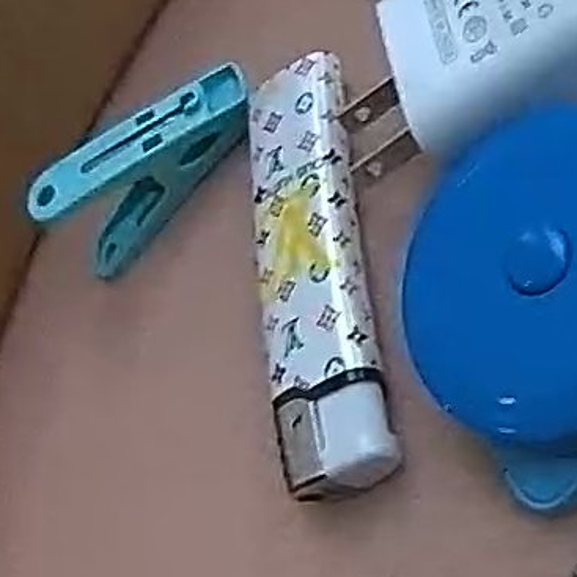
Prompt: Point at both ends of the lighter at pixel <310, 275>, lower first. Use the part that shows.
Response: <348, 493> and <297, 54>

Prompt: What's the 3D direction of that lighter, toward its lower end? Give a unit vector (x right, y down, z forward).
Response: x=0.10, y=0.86, z=-0.50

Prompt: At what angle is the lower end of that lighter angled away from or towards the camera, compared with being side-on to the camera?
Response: Towards the camera by 32°.

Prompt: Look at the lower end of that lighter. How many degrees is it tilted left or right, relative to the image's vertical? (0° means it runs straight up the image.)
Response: Right by 7°.

